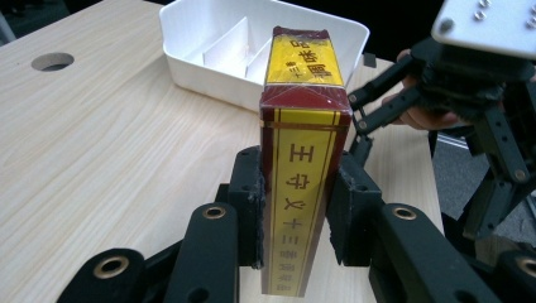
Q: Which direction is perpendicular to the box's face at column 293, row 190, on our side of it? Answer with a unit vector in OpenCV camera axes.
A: (-0.05, 0.58, -0.82)
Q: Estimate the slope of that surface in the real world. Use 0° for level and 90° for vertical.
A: 78°
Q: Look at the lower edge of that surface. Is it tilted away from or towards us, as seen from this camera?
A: Away
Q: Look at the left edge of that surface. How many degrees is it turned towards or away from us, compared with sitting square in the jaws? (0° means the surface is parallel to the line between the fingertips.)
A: 3° away
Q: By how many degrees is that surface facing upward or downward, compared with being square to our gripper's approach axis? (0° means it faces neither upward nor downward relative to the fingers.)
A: 18° down
